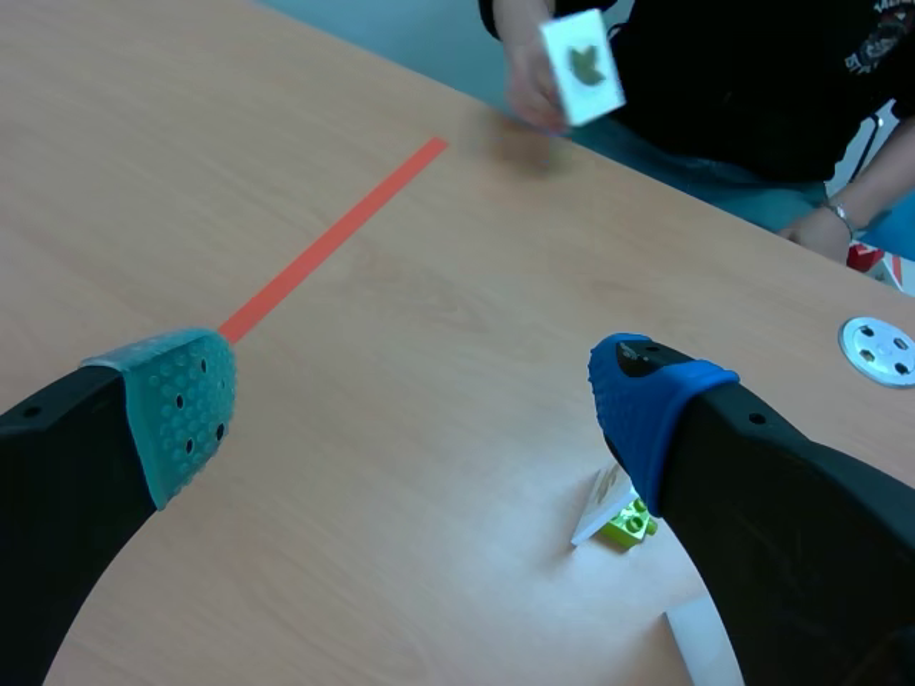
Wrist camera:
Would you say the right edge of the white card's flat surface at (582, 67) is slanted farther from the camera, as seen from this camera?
Yes.
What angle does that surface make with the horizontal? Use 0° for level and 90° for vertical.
49 degrees.
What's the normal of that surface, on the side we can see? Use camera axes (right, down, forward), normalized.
[0.21, 0.25, -0.95]
